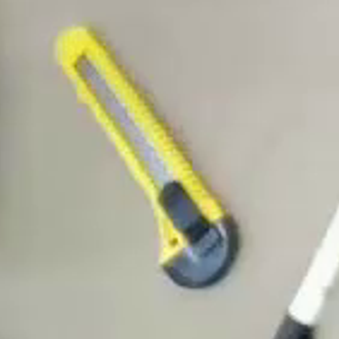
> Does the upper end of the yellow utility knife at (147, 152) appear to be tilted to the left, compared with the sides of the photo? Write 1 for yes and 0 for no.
1
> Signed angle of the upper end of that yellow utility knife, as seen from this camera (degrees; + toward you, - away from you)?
-28
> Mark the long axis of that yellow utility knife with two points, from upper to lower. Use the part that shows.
(66, 30) and (225, 276)
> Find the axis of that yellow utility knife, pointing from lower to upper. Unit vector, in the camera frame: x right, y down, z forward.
[-0.49, -0.76, 0.43]
